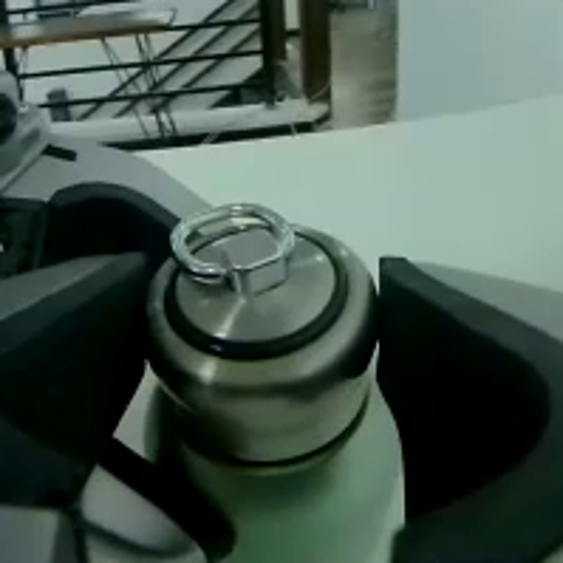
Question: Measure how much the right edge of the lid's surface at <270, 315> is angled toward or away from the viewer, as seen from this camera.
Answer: 3° away

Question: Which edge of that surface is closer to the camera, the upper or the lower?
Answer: Lower

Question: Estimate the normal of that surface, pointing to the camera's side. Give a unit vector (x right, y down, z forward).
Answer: x=0.06, y=-0.52, z=-0.85

